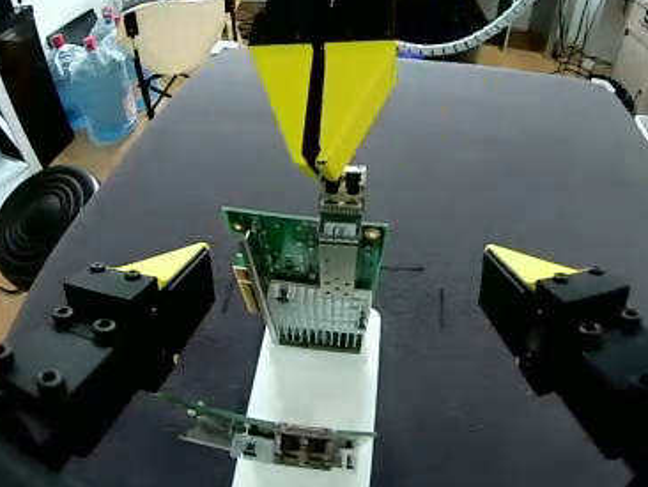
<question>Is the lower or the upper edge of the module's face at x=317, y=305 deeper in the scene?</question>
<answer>lower</answer>
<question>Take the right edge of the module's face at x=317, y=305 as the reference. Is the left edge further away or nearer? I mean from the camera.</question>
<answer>further away</answer>
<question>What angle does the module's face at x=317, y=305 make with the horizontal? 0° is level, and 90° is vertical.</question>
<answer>90°</answer>
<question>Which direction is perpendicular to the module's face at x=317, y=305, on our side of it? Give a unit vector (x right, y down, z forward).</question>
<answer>x=-0.10, y=0.81, z=-0.57</answer>
